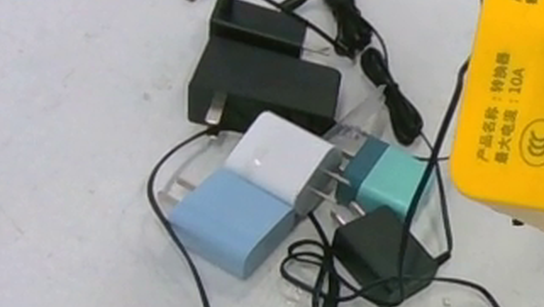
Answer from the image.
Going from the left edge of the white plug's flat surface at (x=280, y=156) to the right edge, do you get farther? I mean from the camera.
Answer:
No
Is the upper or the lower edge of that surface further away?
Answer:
Upper
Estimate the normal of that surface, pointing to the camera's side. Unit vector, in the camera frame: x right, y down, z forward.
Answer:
(-0.14, -0.46, -0.88)
